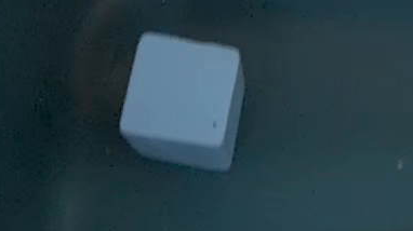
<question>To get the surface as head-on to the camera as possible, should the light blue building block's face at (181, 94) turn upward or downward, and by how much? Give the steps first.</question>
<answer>Normal (right, down, forward): [-0.12, -0.30, -0.95]
Result: Turn it 19 deg downward</answer>
